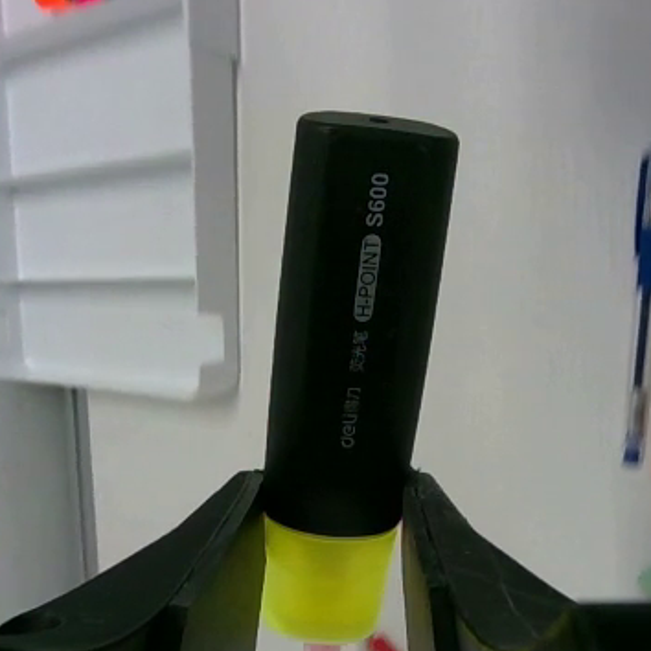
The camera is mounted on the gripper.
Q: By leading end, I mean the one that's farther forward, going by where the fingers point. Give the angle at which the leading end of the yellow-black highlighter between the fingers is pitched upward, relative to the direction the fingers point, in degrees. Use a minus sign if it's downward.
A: 66
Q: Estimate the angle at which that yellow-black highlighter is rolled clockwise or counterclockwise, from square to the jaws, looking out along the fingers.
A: 8° CW
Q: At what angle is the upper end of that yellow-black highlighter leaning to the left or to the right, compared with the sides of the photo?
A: 7° right
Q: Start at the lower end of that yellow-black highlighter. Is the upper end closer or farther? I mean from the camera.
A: closer
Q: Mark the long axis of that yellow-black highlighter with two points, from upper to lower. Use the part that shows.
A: (381, 116) and (314, 641)
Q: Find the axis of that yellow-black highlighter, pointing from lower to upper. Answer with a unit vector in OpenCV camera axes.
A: [0.10, -0.94, -0.33]
